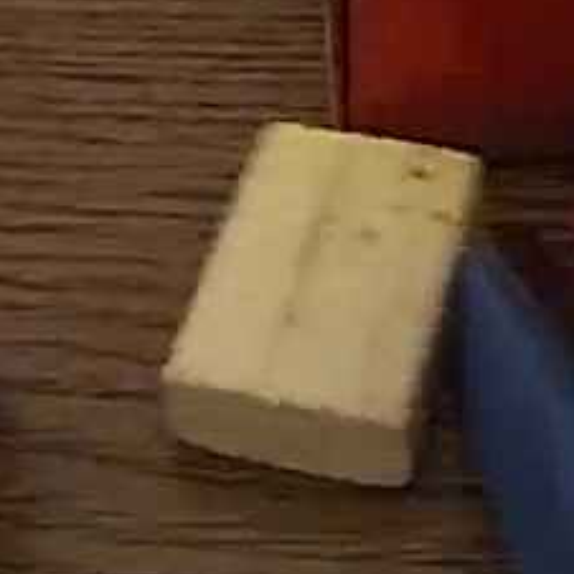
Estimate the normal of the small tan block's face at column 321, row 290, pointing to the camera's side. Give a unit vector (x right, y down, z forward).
[-0.05, -0.55, -0.84]

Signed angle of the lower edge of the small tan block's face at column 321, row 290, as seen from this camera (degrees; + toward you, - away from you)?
33

